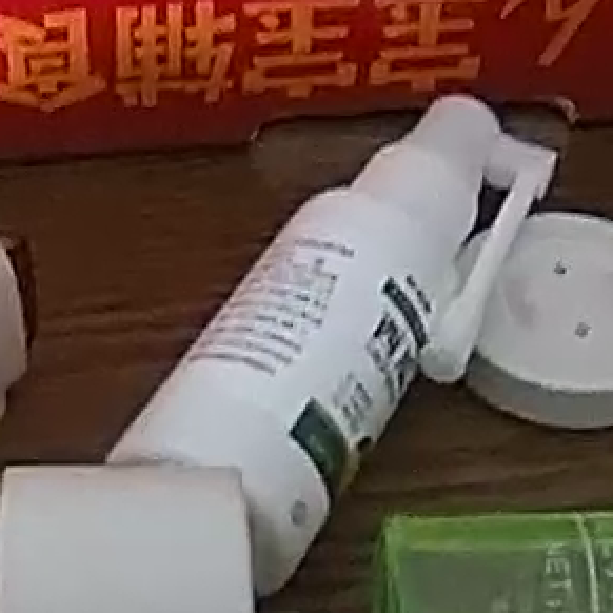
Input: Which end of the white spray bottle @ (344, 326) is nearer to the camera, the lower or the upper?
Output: the lower end
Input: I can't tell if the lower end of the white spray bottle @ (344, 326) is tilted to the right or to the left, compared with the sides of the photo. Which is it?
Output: to the left
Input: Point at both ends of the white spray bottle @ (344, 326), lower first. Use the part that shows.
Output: (179, 528) and (506, 122)
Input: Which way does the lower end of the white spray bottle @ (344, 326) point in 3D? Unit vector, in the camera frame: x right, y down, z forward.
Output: (-0.46, 0.54, -0.70)
